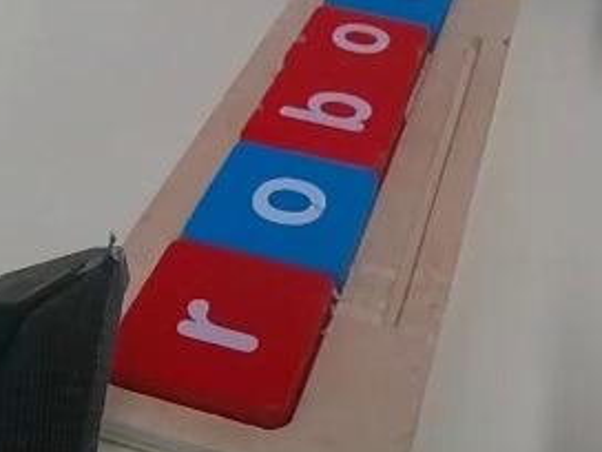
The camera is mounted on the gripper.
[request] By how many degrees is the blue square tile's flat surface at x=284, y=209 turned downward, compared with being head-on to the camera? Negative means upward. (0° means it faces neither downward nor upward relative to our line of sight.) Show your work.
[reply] Normal (right, down, forward): [0.05, -0.74, -0.67]
Result: -49
